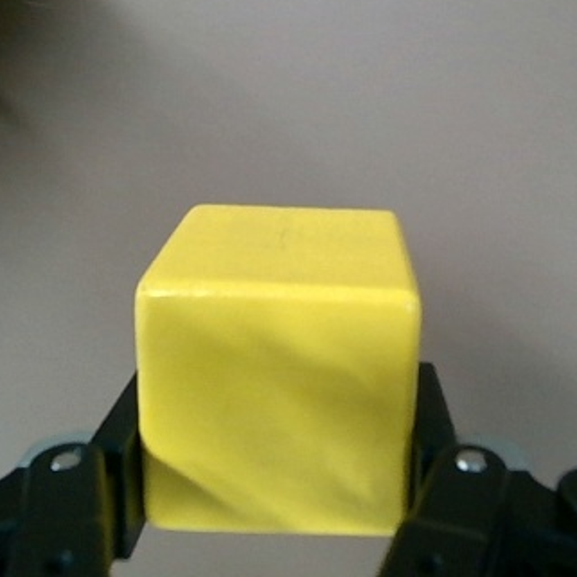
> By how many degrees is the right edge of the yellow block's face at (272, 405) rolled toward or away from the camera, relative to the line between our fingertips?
toward the camera by 2 degrees
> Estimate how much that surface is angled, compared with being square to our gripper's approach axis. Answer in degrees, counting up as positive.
-3
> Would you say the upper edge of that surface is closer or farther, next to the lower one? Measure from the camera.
closer
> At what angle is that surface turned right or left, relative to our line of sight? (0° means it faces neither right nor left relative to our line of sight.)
left by 7 degrees
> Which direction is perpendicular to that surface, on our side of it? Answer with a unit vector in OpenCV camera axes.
x=-0.09, y=0.35, z=-0.93
